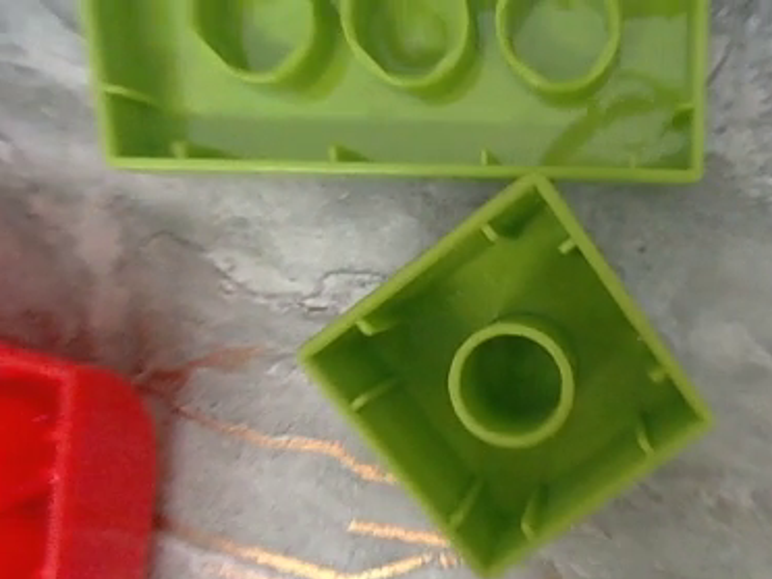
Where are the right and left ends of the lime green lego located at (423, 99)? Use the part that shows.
(706, 96) and (92, 103)

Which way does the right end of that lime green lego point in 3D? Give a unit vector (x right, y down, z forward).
(0.96, -0.06, -0.26)

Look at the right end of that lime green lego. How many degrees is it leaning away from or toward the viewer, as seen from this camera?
12° toward the viewer.

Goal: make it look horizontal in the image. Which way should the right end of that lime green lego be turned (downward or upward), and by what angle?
Turn it 1° downward.

